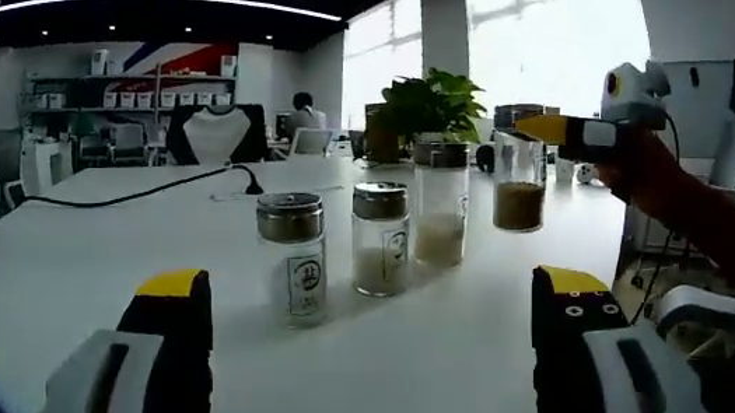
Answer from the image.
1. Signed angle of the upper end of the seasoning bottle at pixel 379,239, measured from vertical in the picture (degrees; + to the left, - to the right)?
2
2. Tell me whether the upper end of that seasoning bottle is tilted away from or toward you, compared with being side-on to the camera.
toward me
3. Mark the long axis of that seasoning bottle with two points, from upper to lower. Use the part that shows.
377,182 and 381,296
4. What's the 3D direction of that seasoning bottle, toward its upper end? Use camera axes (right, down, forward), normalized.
(-0.04, -0.98, -0.21)
